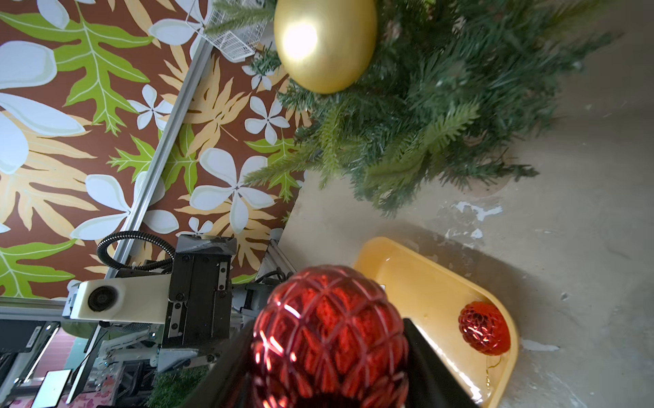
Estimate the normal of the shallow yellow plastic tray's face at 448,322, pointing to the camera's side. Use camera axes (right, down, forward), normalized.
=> [-0.77, -0.28, -0.58]
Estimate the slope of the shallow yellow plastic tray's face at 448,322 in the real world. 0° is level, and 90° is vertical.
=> 2°
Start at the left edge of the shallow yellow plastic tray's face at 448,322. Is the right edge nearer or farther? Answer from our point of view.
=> nearer
